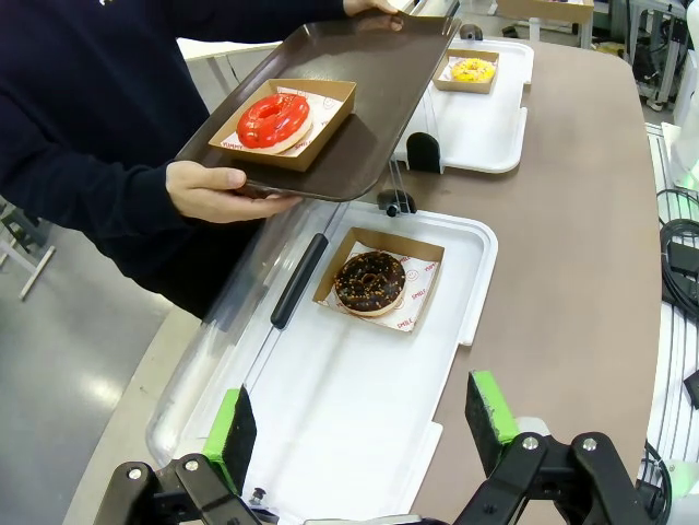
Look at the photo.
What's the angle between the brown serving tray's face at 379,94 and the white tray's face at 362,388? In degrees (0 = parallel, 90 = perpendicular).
3 degrees
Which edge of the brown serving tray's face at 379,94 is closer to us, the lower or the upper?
the lower edge
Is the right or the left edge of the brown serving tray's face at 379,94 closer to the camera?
the right edge
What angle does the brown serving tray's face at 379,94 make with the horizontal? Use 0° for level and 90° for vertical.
3 degrees
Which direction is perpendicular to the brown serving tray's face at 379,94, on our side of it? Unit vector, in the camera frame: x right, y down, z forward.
[-0.25, -0.49, -0.84]
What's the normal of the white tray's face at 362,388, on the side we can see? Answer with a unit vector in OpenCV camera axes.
[-0.25, -0.54, -0.81]
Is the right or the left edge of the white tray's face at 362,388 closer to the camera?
the right edge
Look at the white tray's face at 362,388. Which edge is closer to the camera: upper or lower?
the lower edge
